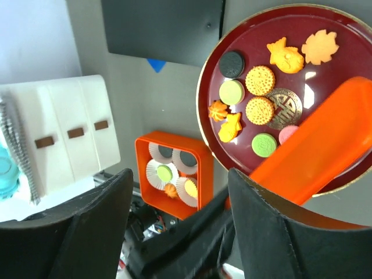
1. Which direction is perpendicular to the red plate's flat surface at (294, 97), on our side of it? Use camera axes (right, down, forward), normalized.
(-0.58, 0.32, -0.75)
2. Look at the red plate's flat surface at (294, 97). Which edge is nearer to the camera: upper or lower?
upper
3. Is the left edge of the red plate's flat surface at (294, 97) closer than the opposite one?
no
